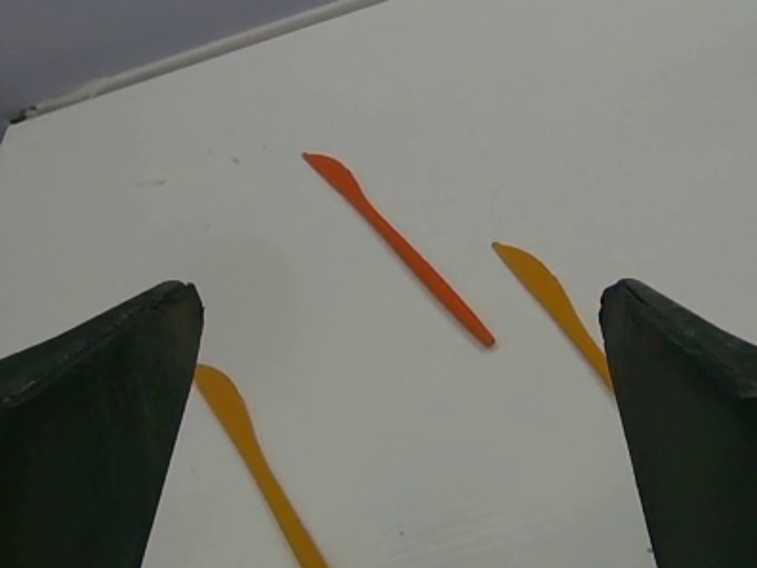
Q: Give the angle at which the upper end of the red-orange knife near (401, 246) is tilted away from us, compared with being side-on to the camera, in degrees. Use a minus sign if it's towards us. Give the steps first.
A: Ends: upper (310, 147); lower (492, 345)
Axis, lower to upper (right, down, forward): [-0.46, -0.56, 0.68]
Result: 46
